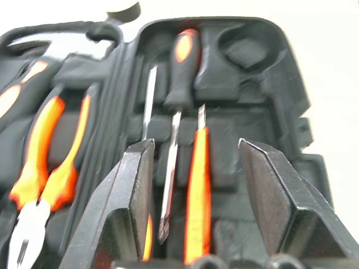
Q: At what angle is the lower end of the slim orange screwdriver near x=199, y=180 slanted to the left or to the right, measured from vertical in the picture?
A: to the left by 2°
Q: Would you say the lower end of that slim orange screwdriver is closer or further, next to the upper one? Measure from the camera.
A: closer
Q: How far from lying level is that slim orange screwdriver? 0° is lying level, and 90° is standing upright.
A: 0°
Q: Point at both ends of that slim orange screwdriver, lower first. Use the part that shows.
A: x=196, y=265 and x=202, y=105
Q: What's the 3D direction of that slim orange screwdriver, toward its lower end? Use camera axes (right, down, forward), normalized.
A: (-0.08, 0.88, -0.48)
